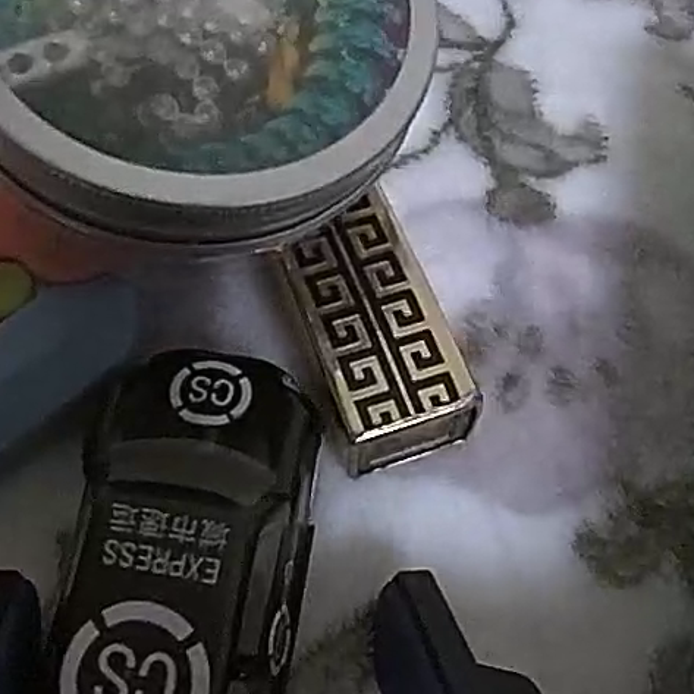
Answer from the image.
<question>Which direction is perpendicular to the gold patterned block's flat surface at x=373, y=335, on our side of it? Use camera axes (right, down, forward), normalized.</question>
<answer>(0.02, -0.46, -0.89)</answer>
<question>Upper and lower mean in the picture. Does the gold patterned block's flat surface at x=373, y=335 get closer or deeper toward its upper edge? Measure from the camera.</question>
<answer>Deeper.</answer>
